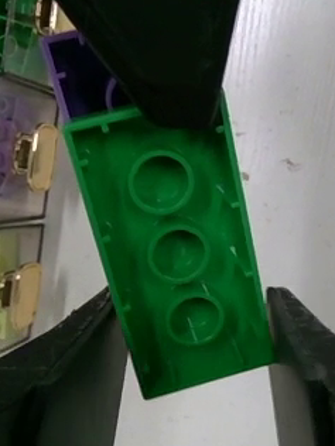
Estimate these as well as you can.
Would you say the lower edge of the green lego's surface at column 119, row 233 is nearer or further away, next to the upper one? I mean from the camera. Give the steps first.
Normal (right, down, forward): (0.01, 0.26, -0.97)
Result: Further away
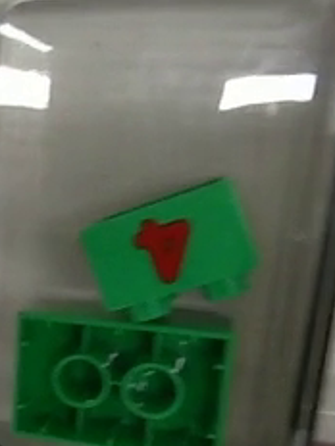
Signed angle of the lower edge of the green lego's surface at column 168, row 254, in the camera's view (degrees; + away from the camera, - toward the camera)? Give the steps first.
Normal (right, down, forward): (-0.08, 0.04, -1.00)
Result: 4
